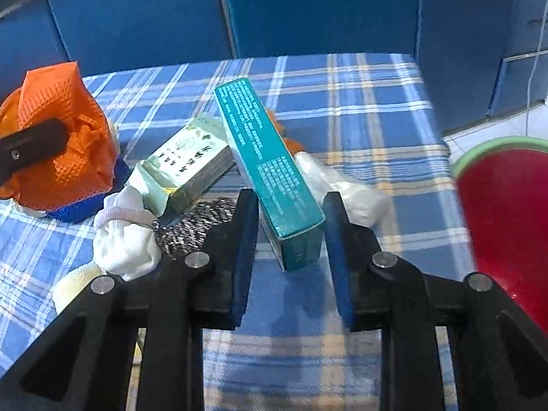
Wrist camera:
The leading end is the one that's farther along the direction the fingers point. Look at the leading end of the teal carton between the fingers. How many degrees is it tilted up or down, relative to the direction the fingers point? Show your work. Ends: upper x=226, y=82; lower x=315, y=261
Axis, lower to upper (right, down, forward): x=-0.39, y=-0.82, z=0.42
Fingers: x=0.05, y=-0.51, z=0.86
Result: Up by 34 degrees.
